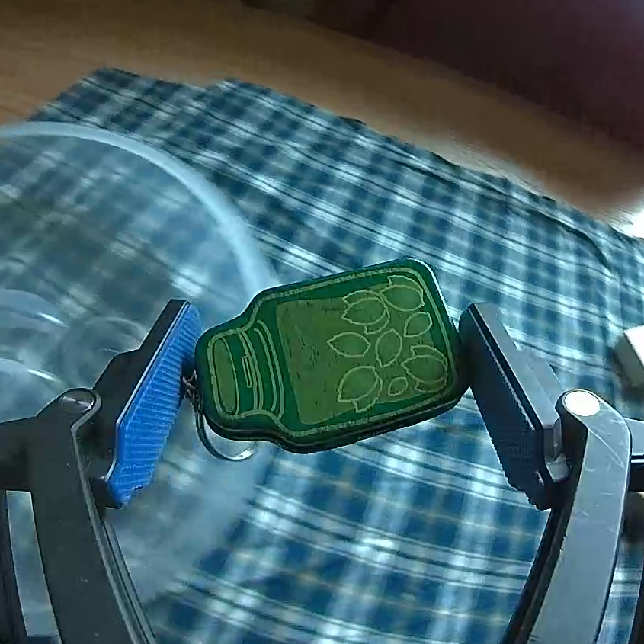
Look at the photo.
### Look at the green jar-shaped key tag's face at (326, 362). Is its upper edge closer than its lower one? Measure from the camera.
No.

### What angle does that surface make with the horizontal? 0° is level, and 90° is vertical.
17°.

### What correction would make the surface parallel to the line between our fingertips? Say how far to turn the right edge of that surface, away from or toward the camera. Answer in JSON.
{"turn": "toward", "degrees": 1}

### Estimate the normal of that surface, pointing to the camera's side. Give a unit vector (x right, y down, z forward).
x=0.03, y=-0.33, z=-0.94

